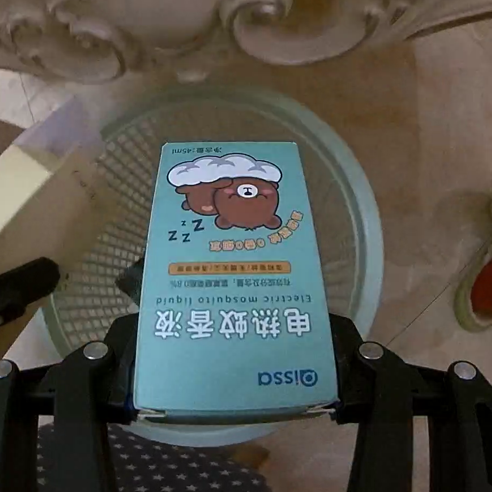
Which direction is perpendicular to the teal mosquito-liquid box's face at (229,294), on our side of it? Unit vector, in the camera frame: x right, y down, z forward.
x=0.04, y=-0.49, z=-0.87
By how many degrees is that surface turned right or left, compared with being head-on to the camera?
0 degrees.
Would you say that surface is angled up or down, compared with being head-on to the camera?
Up.
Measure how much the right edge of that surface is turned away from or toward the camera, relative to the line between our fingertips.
0 degrees.
